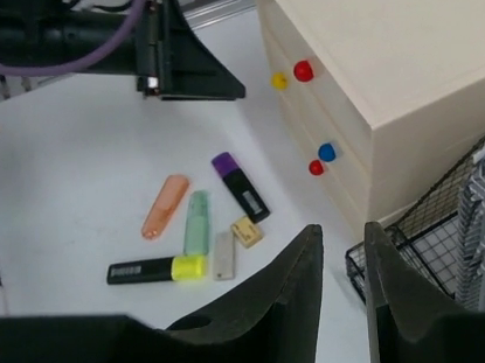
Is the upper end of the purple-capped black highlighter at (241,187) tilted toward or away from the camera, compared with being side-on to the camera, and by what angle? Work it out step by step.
Ends: upper (218,155); lower (263,219)
Axis, lower to upper (right, down, forward): [-0.50, -0.72, 0.49]
Result: Away by 29 degrees
